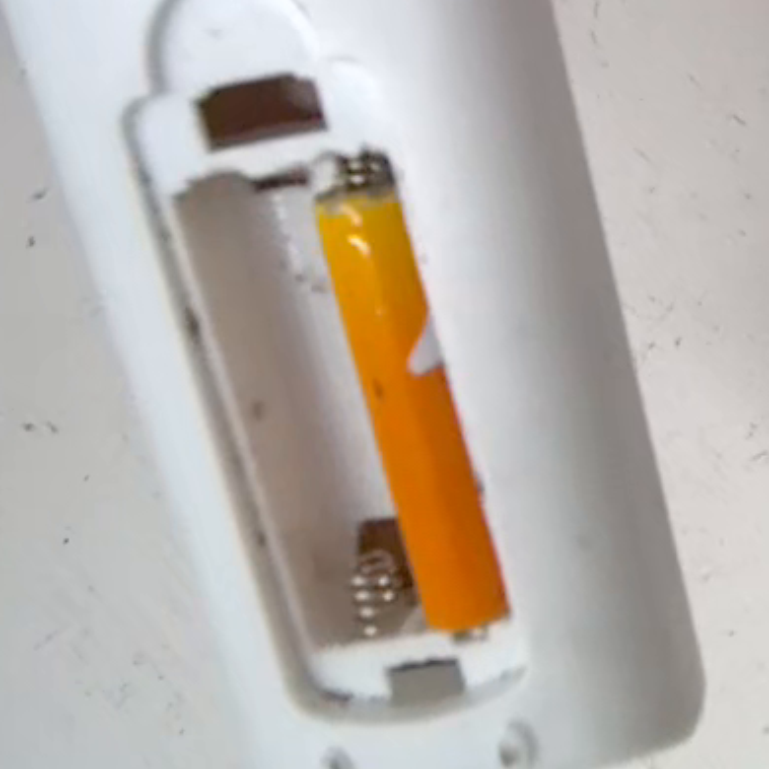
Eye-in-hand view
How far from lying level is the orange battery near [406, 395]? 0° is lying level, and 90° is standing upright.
33°

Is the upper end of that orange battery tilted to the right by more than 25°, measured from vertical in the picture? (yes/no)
no

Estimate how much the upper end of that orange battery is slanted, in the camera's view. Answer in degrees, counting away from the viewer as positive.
-13

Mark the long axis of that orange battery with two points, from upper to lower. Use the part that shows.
[339, 158] and [473, 630]

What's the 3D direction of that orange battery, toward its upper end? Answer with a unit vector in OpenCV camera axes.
(-0.28, -0.94, -0.20)

